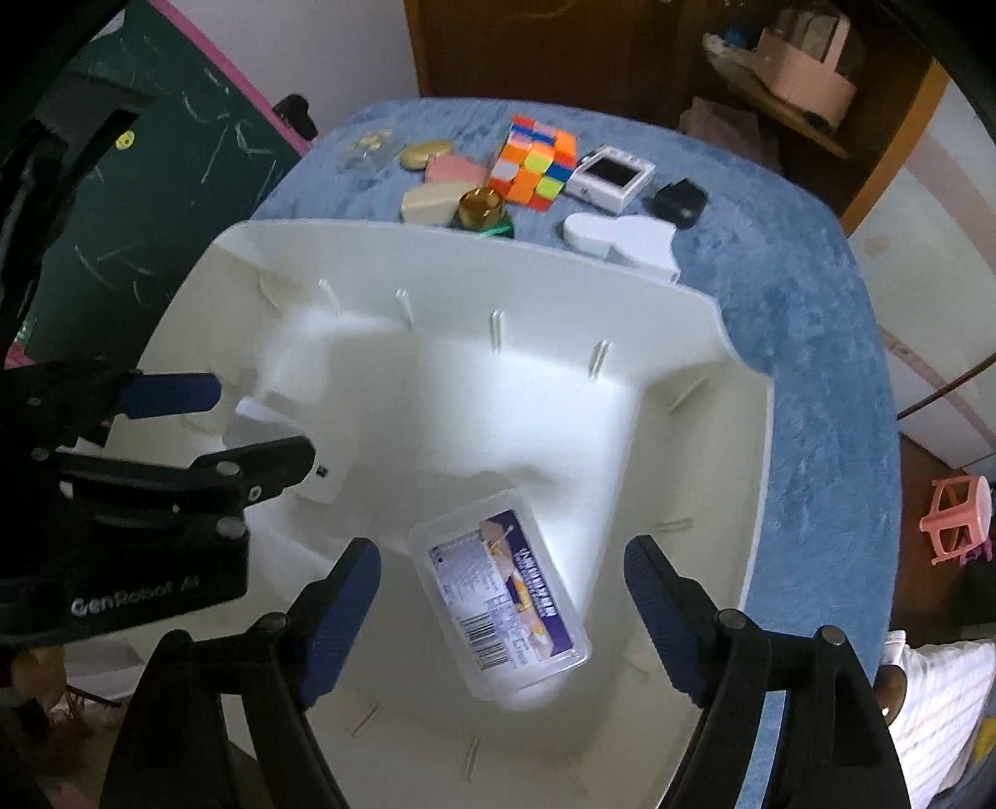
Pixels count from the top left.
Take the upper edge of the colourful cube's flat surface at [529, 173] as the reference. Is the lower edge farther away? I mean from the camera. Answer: yes
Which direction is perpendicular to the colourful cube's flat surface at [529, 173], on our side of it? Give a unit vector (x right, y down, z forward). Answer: (-0.13, 0.92, -0.36)
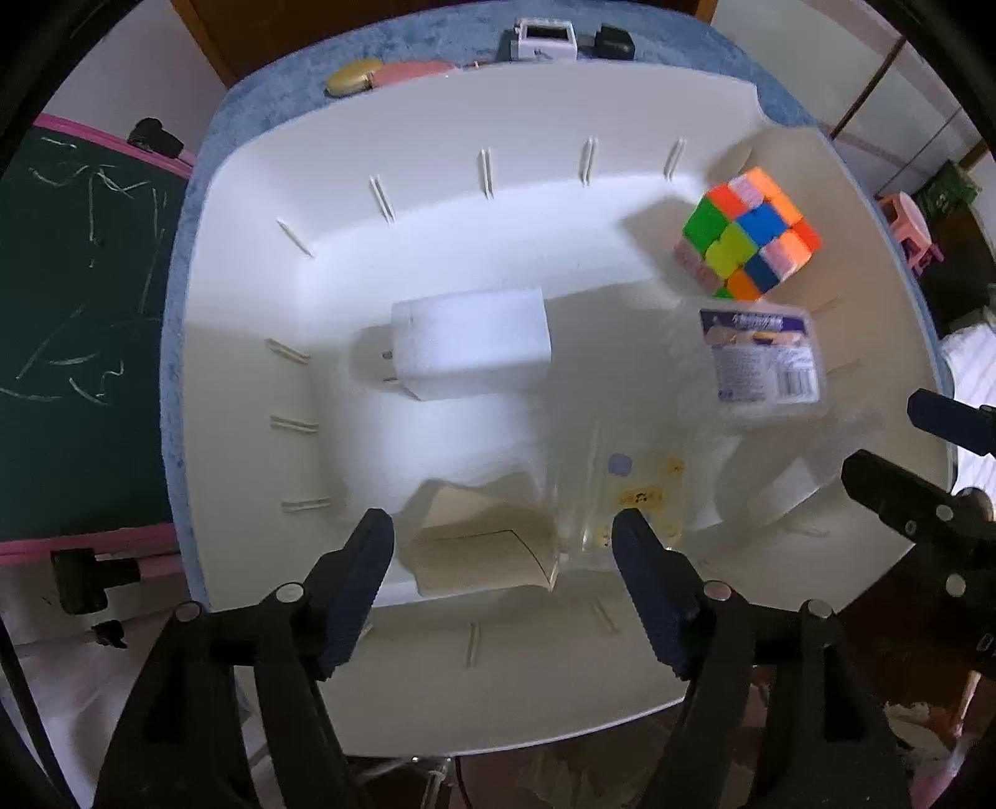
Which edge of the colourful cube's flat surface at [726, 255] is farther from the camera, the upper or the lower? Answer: lower
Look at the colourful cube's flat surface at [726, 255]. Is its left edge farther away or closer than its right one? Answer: farther away
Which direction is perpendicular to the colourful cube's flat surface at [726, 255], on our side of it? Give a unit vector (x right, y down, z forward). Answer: (-0.81, 0.58, -0.05)
